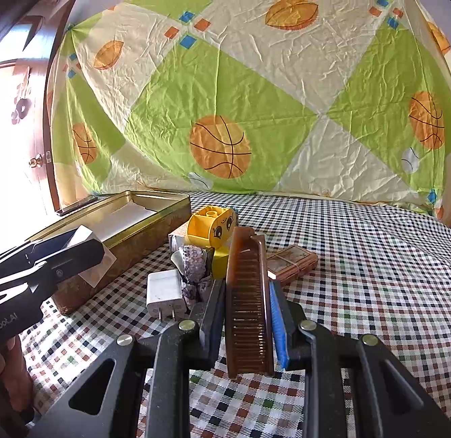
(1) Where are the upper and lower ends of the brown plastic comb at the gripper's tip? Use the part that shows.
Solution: [246, 226] and [249, 378]
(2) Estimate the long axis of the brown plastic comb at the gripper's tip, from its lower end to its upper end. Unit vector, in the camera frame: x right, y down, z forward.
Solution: (0.05, -0.72, 0.69)
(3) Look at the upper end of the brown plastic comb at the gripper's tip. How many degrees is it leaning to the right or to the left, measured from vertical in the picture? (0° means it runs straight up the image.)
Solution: 1 degree left
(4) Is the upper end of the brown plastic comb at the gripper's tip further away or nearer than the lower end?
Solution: Further away
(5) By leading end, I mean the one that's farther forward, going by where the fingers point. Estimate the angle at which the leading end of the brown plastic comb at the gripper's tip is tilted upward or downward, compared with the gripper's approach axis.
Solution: 35 degrees up
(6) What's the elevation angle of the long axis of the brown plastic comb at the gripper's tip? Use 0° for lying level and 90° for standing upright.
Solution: 23 degrees
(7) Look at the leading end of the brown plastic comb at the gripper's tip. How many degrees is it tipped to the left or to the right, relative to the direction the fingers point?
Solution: 1 degree left
